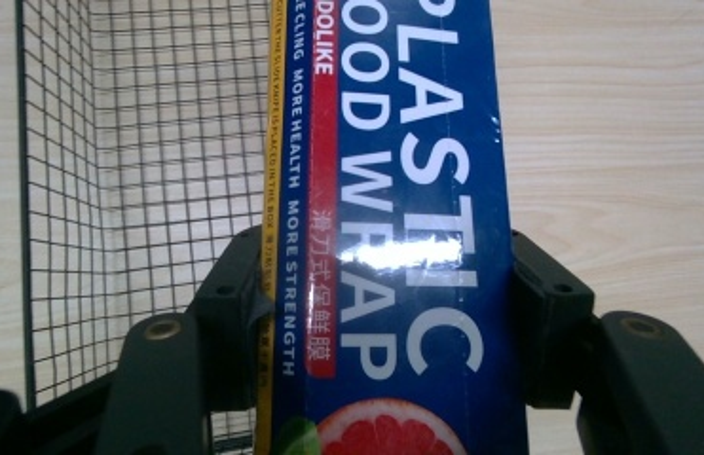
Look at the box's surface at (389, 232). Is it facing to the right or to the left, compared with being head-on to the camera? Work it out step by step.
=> Normal (right, down, forward): x=0.18, y=-0.24, z=-0.95
Result: Right.
